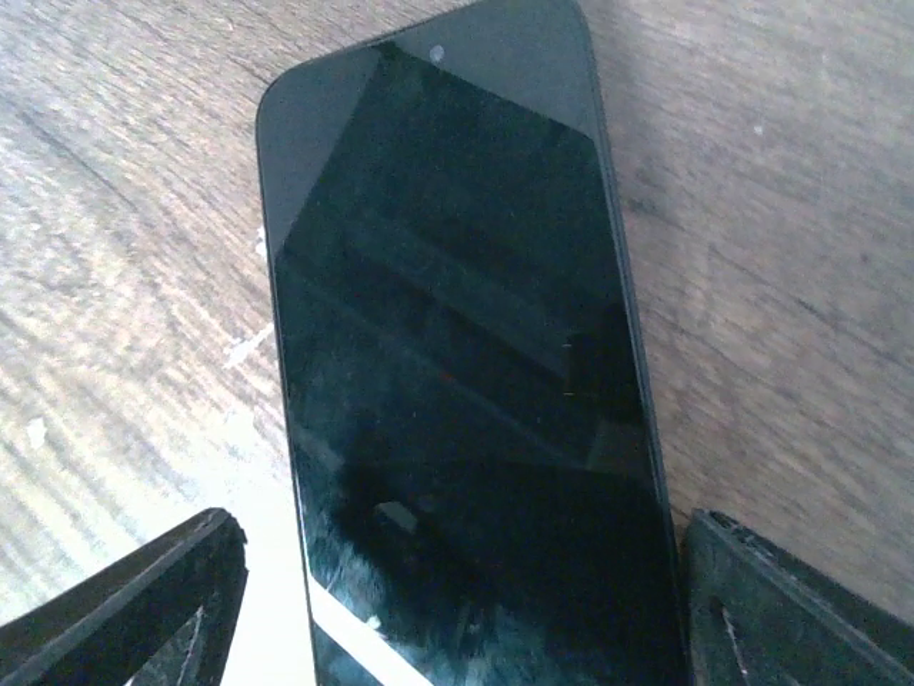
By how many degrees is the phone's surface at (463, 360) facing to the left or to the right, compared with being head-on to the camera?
17° to the left
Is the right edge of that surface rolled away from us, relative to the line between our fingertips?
no
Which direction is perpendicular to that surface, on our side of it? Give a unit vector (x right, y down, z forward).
[-0.30, -0.04, -0.95]
